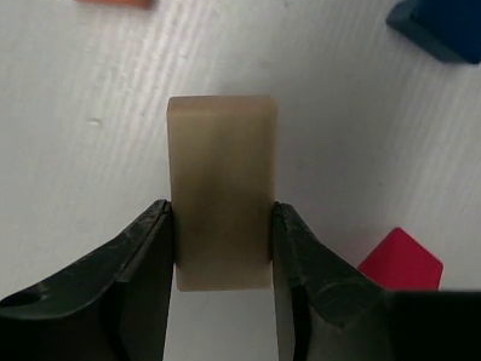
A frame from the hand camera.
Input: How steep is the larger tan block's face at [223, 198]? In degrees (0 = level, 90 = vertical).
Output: 9 degrees
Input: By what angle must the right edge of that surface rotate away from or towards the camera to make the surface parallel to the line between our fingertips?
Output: Turn it 2 degrees towards the camera
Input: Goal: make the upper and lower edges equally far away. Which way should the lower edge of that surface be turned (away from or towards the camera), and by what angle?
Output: Turn it 27 degrees towards the camera
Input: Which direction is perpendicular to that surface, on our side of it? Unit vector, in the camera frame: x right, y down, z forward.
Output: [0.02, 0.42, -0.91]
